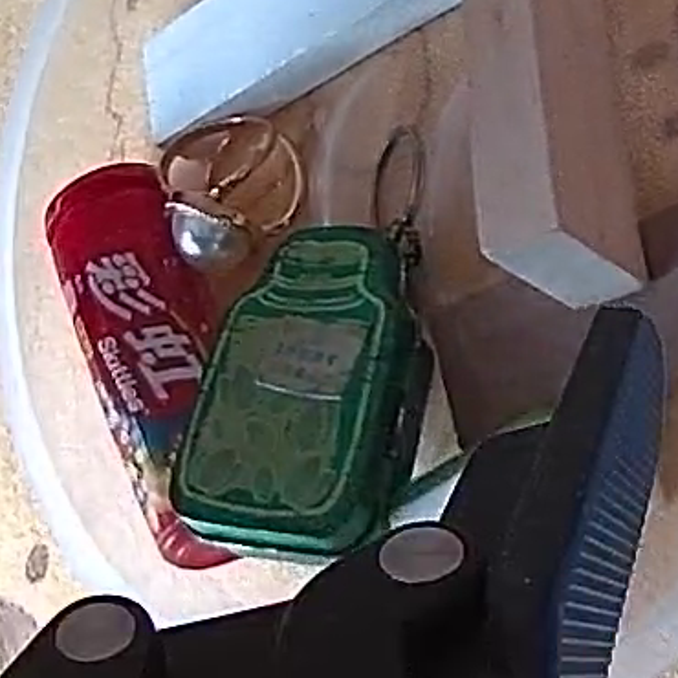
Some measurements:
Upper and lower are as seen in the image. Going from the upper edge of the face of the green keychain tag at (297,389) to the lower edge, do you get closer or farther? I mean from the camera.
Closer.
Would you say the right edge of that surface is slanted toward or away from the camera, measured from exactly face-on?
Toward the camera.
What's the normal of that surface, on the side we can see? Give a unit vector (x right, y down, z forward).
[-0.47, -0.49, -0.73]
